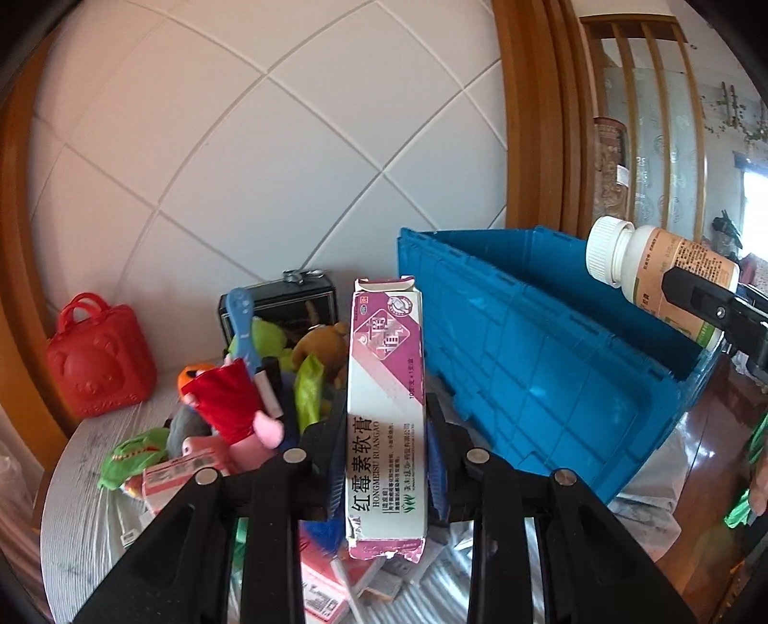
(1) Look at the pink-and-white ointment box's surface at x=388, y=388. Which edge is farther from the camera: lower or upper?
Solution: Upper
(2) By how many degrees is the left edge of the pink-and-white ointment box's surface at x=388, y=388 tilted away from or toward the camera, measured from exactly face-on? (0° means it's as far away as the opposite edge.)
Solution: Away by 1 degree
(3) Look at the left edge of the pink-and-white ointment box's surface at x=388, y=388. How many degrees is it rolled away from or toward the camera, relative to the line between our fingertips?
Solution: Away by 3 degrees
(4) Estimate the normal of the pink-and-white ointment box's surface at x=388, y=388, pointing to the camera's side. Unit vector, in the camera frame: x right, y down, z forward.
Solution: x=-0.03, y=-0.47, z=-0.88
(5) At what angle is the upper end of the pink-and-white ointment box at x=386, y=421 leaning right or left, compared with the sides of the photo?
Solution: 0 degrees
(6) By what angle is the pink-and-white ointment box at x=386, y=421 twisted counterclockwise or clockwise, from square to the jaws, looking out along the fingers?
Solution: 0 degrees
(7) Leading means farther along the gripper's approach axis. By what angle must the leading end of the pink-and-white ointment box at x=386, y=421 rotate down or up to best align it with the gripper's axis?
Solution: Turn it down by 51 degrees
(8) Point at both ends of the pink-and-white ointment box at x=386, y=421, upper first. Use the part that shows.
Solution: x=385, y=276 and x=387, y=563
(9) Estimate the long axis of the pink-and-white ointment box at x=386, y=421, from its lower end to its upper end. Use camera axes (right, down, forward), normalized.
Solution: x=-0.01, y=-0.90, z=0.44
